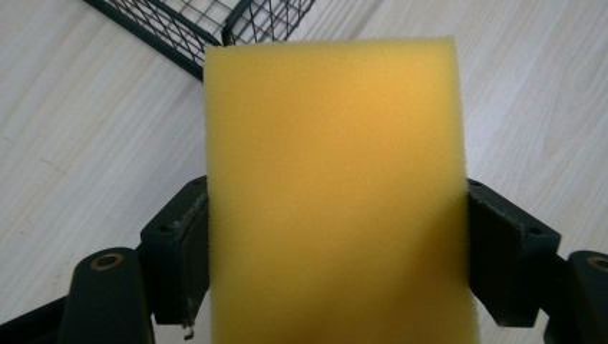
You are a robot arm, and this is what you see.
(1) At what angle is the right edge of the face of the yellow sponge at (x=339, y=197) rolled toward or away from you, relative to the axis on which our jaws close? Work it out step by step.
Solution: Normal (right, down, forward): (0.02, 0.00, -1.00)
Line between the fingertips: (1.00, 0.00, 0.00)
Result: 1° away
